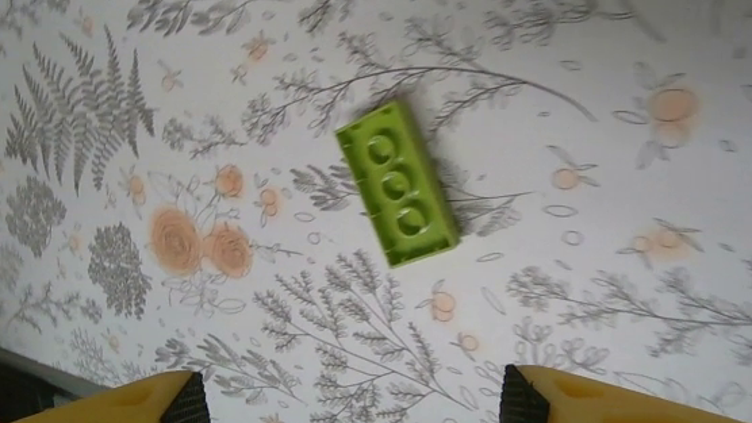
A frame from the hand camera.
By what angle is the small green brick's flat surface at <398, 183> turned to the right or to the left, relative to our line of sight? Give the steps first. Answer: Normal (right, down, forward): (-0.40, 0.19, -0.90)
Result: 21° left
